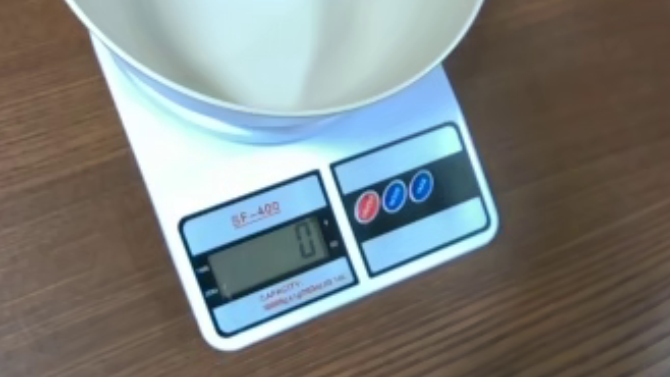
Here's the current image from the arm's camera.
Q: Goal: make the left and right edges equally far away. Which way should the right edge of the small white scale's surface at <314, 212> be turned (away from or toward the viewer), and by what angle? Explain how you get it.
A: Normal (right, down, forward): x=0.28, y=-0.08, z=-0.96
Result: Turn it toward the viewer by 14 deg
